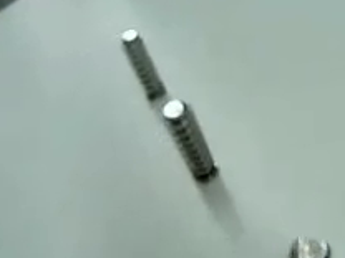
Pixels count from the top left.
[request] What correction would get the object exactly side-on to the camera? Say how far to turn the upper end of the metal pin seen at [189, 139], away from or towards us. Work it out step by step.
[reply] Ends: upper [171, 100]; lower [208, 179]
Axis, lower to upper (right, down, forward): (-0.34, -0.66, -0.67)
Result: turn it 46° away from us
